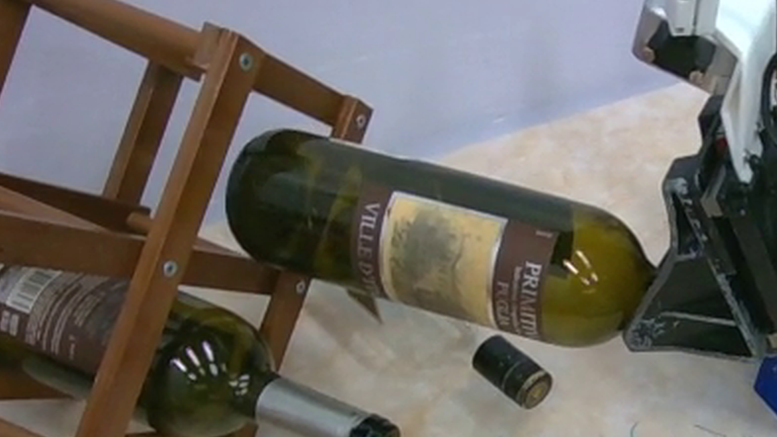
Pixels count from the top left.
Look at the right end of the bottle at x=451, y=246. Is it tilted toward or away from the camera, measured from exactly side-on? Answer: toward
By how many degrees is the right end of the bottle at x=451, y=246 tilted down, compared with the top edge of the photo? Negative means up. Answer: 17
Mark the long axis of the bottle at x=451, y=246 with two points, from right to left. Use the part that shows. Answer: x=643, y=304 and x=227, y=178
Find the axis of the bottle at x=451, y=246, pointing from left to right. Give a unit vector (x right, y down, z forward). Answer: (0.83, 0.23, -0.50)
